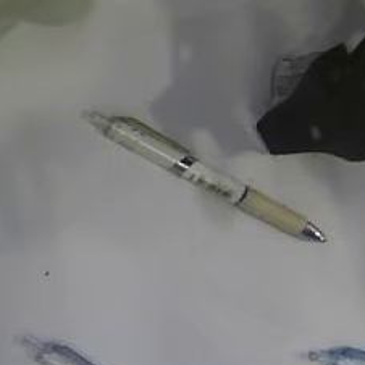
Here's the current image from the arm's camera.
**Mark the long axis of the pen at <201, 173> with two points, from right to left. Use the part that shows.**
<324, 242> and <86, 108>

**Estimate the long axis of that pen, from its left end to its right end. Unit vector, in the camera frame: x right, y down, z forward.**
[0.84, 0.51, 0.19]

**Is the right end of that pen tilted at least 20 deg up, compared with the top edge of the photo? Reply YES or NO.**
NO

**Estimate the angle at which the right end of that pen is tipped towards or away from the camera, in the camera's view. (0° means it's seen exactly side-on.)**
12 deg away

